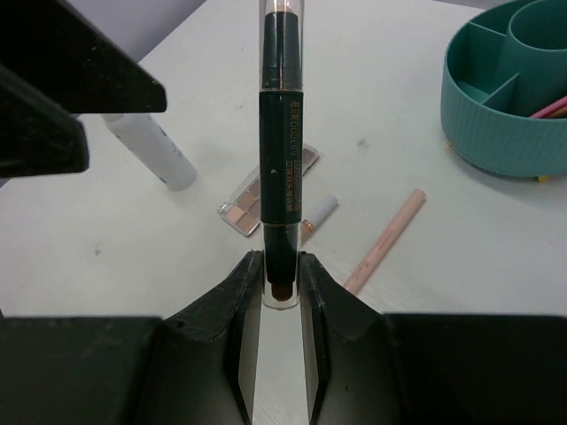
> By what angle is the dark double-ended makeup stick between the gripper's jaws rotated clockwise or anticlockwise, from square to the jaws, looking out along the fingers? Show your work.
Ends: upper 280,0; lower 281,309
Axis, lower to upper (right, down, forward): (0.00, -0.98, -0.21)
Fingers: (0.00, -0.76, 0.65)
Result: 0 degrees.
